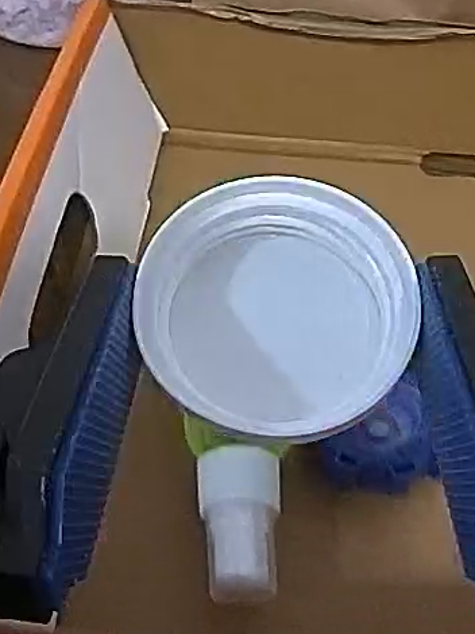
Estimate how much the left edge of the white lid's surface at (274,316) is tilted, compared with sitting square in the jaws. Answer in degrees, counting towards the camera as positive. 4
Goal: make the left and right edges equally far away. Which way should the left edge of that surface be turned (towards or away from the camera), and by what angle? turn it away from the camera by 5°
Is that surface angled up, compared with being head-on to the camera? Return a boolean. true
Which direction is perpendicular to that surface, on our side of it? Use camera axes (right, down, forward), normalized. [0.04, -0.34, -0.94]
